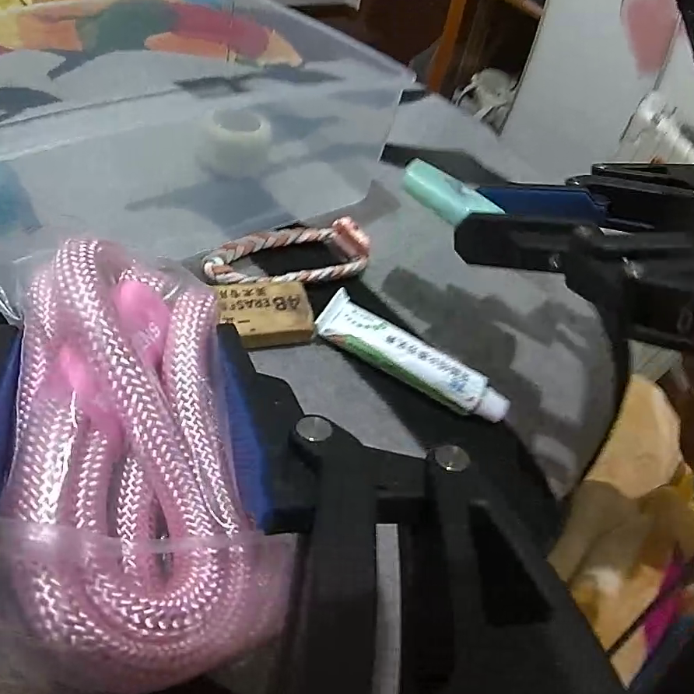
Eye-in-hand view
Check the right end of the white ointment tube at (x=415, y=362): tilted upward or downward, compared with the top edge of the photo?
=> downward
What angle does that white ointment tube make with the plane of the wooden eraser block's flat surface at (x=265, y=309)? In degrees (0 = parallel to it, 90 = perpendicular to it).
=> 3°
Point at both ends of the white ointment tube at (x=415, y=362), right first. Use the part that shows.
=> (x=506, y=415) and (x=320, y=310)
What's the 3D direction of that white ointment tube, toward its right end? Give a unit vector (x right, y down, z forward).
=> (0.87, 0.49, -0.03)
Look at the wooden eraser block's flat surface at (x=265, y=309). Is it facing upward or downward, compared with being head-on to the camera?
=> upward
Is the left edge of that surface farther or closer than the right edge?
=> closer
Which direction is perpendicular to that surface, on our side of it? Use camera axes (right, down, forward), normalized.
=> (0.34, -0.53, -0.78)
